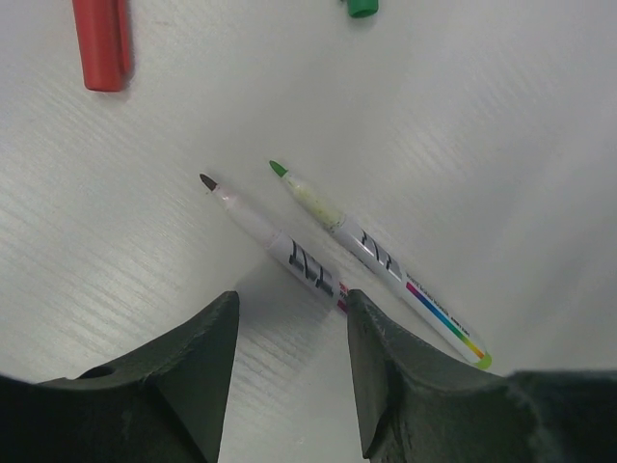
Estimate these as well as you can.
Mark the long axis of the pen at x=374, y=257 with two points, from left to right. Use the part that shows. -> x=269, y=162 and x=490, y=364
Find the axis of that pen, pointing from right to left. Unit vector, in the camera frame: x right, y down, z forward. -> [-0.73, -0.64, -0.23]
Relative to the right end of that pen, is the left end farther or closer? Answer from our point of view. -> Closer.
